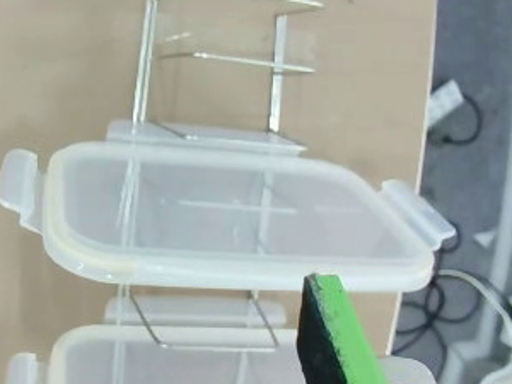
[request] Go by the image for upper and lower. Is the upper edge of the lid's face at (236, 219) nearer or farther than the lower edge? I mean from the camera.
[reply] Farther
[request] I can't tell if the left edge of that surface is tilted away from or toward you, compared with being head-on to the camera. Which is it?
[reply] Toward me
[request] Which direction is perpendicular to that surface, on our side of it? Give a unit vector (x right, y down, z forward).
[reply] [0.20, -0.91, -0.37]
